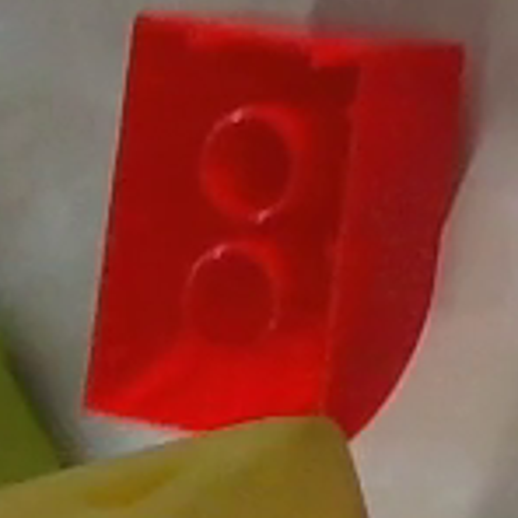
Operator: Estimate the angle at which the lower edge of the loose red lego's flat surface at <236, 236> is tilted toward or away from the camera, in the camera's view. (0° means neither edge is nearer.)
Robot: 9° away
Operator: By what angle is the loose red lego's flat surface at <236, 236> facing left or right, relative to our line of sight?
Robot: 34° left
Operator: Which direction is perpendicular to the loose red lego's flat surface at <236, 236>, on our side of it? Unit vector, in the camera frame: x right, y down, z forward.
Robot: [-0.55, 0.14, -0.83]
